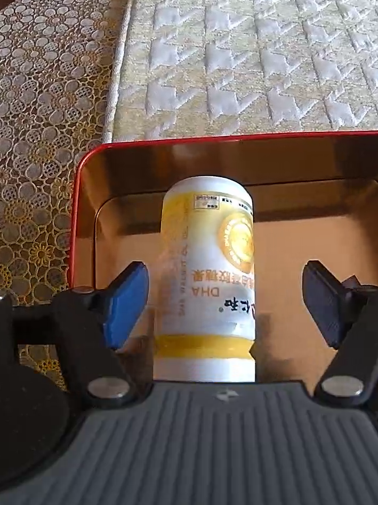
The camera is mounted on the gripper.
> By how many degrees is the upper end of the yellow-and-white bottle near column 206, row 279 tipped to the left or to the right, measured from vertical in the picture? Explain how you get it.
Ends: upper column 212, row 176; lower column 200, row 382
Result: right by 4°
